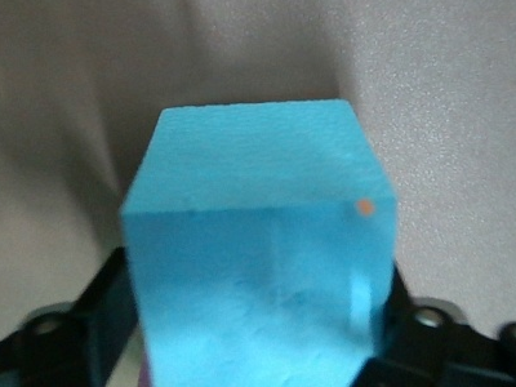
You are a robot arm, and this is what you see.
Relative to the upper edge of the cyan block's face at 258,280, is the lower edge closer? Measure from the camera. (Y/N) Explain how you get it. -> Normal (right, down, forward): [0.02, 0.48, -0.88]
Result: N
